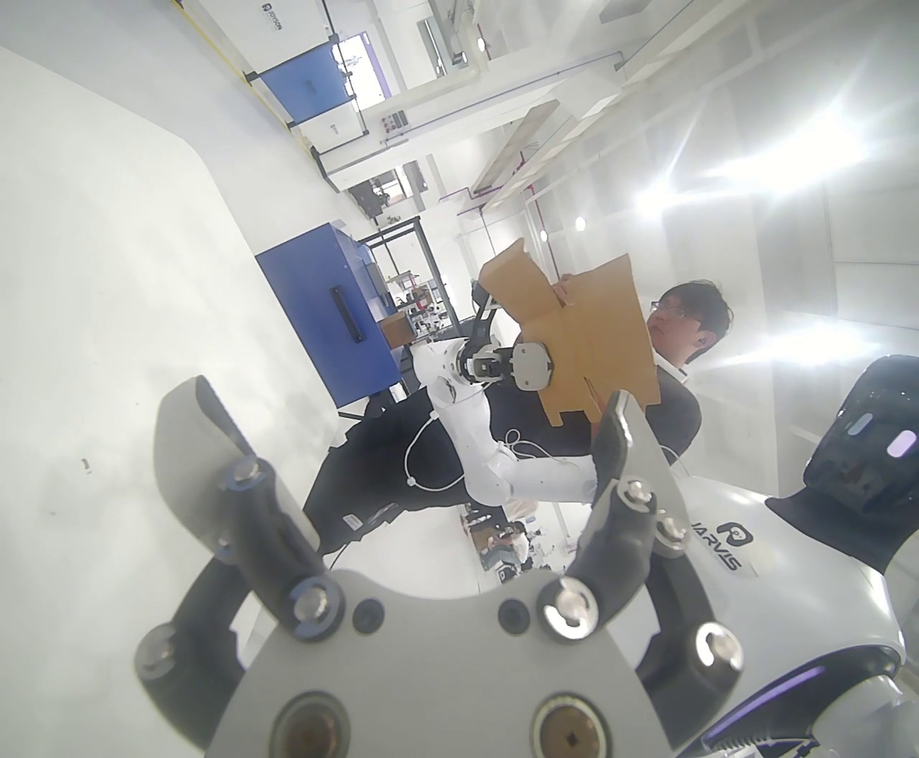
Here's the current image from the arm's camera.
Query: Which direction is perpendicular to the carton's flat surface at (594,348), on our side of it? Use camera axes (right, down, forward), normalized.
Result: [-0.78, 0.25, -0.57]
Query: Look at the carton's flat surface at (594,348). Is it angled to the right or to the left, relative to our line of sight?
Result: Left.
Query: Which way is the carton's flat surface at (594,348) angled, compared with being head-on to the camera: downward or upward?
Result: Down.
